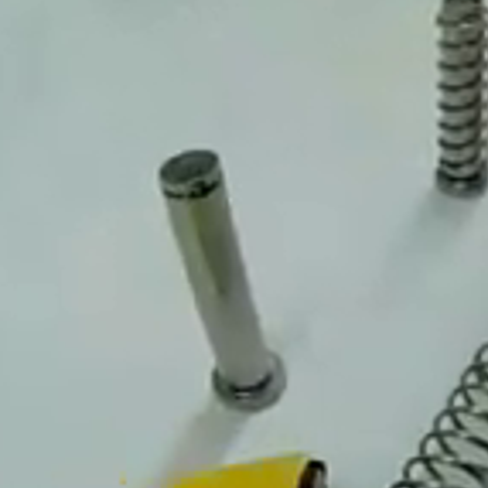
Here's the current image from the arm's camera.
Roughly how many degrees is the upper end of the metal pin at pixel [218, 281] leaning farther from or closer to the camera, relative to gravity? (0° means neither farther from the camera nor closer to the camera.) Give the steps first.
Ends: upper [185, 152]; lower [258, 408]
Axis, lower to upper (right, down, forward): (-0.17, -0.75, -0.64)
Up: (-0.18, -0.78, -0.60)
Result: 3 degrees closer to the camera.
